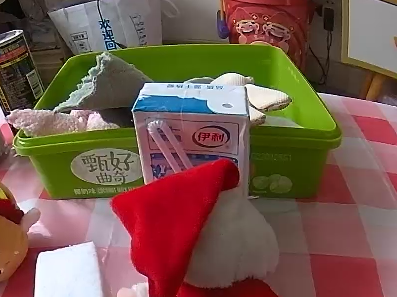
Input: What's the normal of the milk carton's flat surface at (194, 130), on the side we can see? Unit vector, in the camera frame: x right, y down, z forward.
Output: x=-0.08, y=0.54, z=-0.84
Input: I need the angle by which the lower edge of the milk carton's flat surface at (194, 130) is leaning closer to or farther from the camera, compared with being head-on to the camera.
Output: 30° farther from the camera.
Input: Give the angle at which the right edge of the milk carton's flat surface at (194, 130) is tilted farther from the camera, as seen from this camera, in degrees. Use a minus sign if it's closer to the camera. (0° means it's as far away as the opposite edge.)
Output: -6
